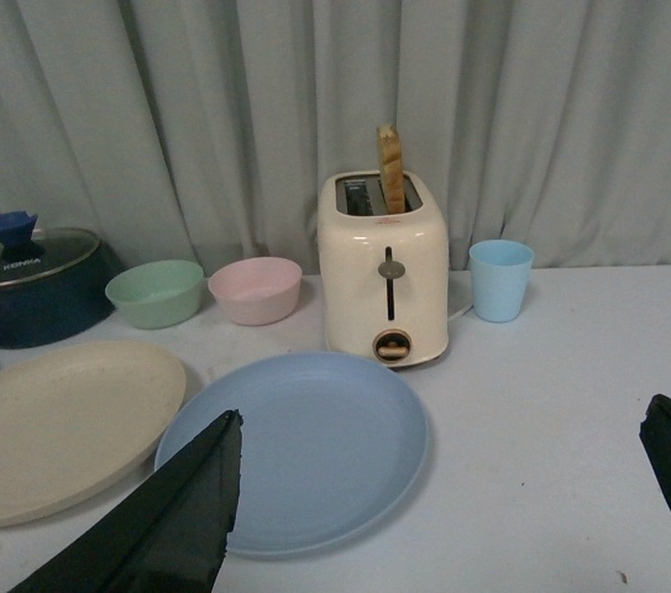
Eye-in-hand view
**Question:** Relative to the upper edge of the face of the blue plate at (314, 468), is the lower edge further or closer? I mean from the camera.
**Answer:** closer

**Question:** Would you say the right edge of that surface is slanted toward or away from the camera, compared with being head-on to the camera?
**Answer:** toward

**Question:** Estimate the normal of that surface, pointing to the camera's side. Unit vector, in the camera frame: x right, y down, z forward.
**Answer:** x=-0.07, y=-0.87, z=-0.50

